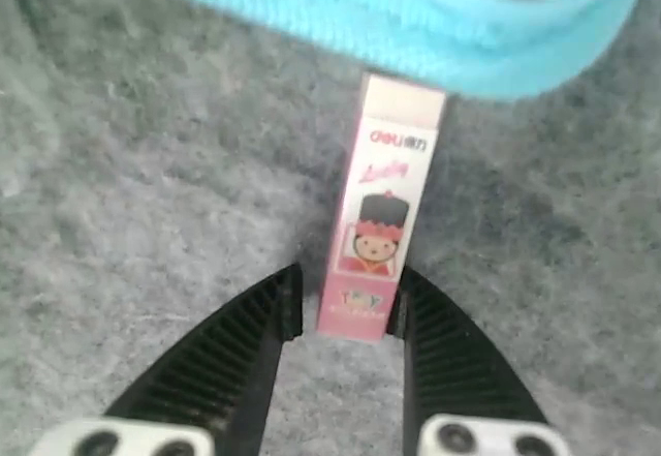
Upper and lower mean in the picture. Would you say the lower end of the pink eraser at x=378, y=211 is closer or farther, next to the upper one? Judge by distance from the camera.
farther

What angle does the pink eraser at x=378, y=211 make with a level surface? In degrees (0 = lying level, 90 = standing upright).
1 deg

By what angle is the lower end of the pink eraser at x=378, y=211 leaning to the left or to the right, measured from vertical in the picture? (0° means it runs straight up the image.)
14 deg left

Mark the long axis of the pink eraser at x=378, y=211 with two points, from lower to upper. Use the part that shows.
x=347, y=340 and x=410, y=81

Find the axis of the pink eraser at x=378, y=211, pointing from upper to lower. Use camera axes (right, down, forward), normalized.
(-0.19, 0.90, 0.39)

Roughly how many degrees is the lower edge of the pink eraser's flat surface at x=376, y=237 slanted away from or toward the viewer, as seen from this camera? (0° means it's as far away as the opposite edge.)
26 deg away

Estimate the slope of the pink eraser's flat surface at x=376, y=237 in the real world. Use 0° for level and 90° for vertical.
1 deg

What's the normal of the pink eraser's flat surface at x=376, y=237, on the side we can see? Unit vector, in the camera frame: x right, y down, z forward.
(0.02, 0.41, -0.91)

